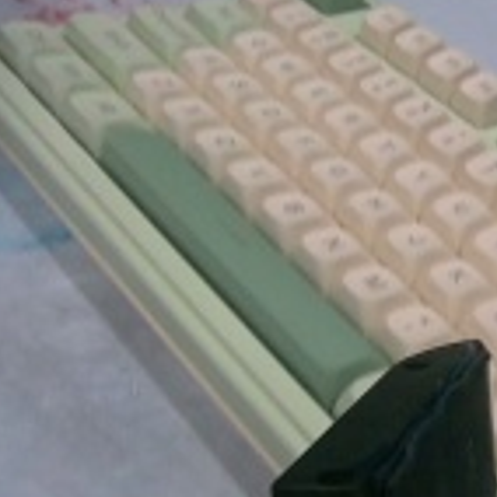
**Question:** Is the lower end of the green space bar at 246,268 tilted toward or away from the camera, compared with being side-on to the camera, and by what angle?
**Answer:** 49° toward

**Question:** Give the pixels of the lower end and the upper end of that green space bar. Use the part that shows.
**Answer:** 360,386 and 112,128

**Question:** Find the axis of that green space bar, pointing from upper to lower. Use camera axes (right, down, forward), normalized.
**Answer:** x=0.43, y=0.51, z=-0.75

